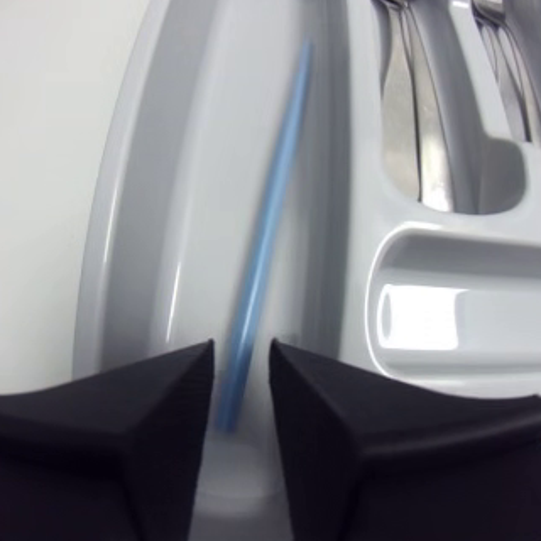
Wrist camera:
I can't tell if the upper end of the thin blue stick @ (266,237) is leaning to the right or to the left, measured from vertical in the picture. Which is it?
Right.
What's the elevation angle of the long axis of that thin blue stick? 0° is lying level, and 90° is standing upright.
1 degree.
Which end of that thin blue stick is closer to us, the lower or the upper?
Lower.
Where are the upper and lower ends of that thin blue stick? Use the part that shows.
(309,43) and (221,430)
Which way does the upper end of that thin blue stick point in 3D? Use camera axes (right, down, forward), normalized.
(0.21, -0.95, 0.21)
